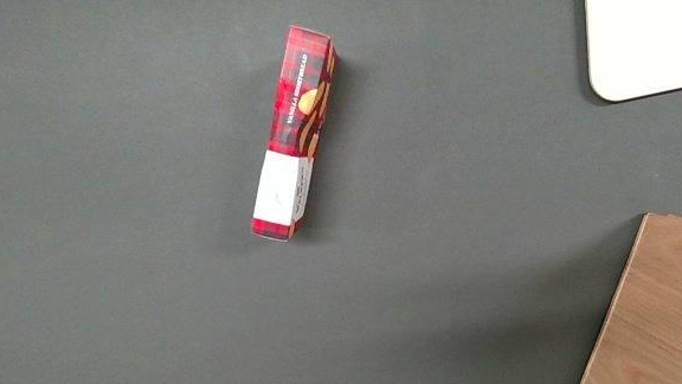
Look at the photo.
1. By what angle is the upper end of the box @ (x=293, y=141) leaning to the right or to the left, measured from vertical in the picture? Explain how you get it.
Ends: upper (x=315, y=31); lower (x=274, y=239)
Result: 11 deg right.
